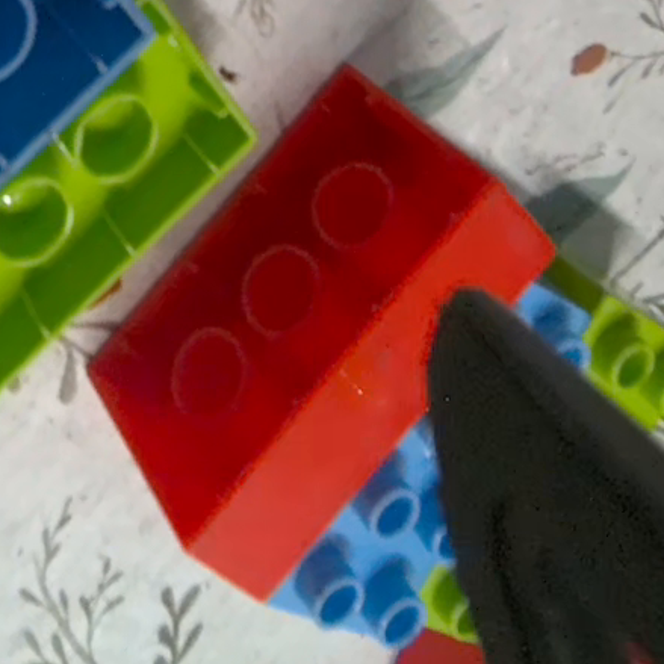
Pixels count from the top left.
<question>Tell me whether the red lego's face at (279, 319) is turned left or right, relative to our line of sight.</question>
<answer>Left.</answer>
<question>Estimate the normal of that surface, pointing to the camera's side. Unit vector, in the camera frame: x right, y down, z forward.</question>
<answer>(-0.48, -0.43, -0.76)</answer>
